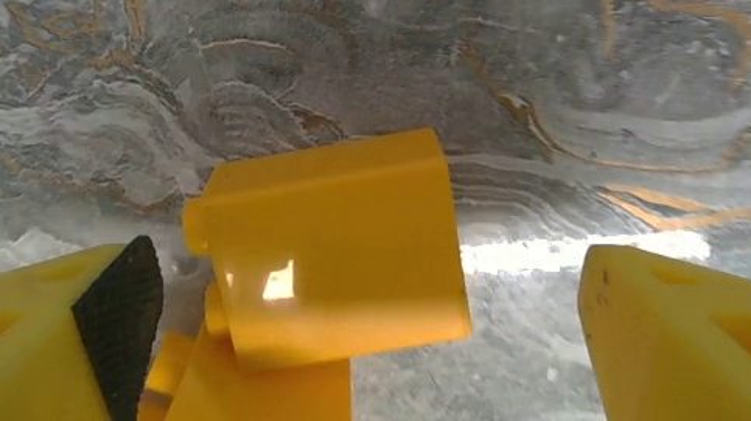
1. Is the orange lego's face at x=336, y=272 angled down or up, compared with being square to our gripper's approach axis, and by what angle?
up by 16 deg
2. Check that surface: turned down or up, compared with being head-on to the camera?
down
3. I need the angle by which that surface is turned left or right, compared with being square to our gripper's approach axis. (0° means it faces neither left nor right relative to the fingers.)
right by 1 deg
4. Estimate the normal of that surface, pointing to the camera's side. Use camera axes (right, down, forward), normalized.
[0.03, 0.41, -0.91]
